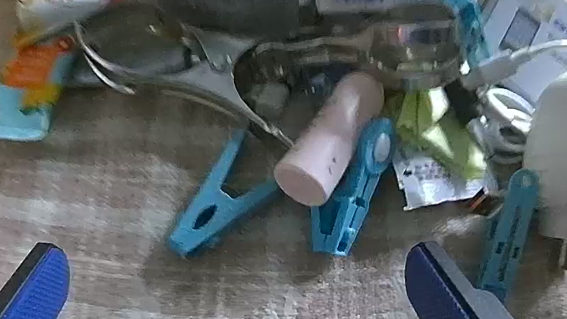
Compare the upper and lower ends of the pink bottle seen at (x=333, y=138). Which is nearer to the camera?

The lower end.

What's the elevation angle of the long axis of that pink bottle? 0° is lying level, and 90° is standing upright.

2 degrees.

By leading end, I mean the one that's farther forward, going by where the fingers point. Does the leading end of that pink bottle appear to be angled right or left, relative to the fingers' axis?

Right.

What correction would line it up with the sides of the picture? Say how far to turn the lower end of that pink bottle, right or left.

Turn it 30 degrees right.

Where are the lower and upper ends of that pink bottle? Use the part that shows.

(x=296, y=201) and (x=368, y=74)

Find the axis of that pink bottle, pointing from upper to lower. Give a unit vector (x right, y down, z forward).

(-0.47, 0.73, -0.49)

